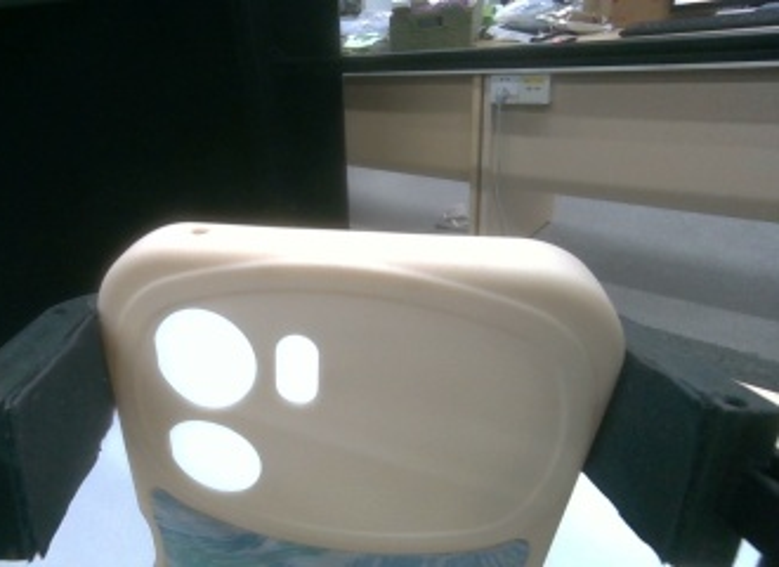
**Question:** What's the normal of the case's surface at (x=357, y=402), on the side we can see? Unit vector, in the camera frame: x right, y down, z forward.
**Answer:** x=0.05, y=0.34, z=-0.94

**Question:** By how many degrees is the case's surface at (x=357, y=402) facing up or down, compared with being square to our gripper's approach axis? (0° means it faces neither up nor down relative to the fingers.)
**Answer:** 2 degrees down.

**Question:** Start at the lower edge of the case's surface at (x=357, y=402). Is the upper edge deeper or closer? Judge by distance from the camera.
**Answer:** Closer.

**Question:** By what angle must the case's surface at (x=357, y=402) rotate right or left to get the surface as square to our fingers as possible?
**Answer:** Turn it 9 degrees right.

